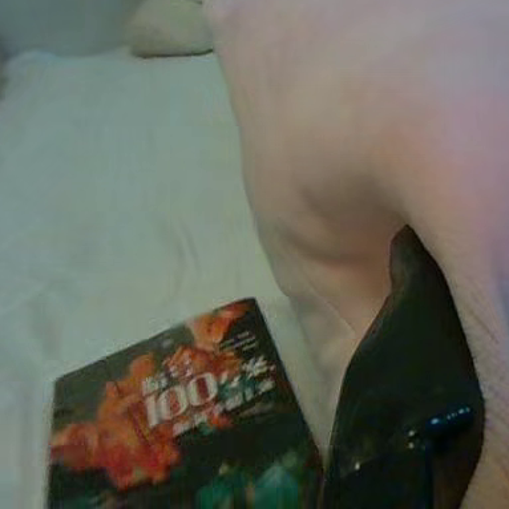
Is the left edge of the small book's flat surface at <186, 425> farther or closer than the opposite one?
farther
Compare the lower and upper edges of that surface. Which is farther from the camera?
the upper edge
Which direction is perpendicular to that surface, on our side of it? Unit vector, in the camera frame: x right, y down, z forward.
[-0.27, -0.75, -0.60]
